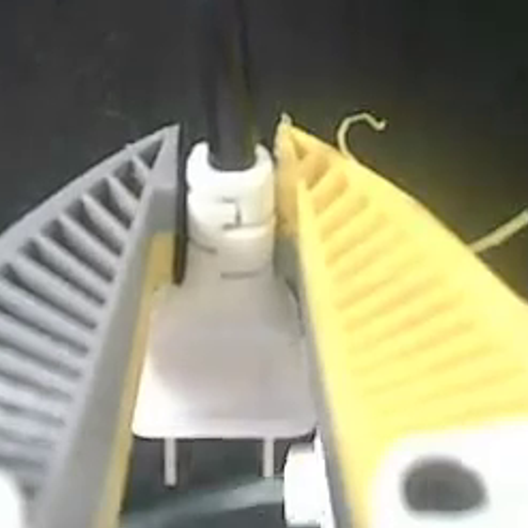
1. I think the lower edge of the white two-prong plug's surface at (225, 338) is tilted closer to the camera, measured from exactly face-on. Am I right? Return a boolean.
False
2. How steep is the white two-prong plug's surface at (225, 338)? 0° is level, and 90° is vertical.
29°
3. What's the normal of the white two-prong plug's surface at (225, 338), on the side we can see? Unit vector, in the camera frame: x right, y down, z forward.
x=0.01, y=0.45, z=-0.89
